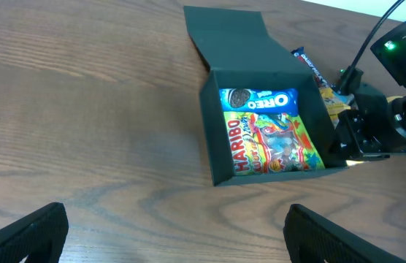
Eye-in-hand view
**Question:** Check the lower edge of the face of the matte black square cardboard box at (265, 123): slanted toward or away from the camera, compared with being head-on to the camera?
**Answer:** Toward.

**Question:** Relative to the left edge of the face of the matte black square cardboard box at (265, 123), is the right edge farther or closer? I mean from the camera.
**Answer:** Farther.

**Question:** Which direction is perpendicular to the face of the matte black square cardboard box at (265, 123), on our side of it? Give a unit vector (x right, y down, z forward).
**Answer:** (0.22, -0.48, -0.85)

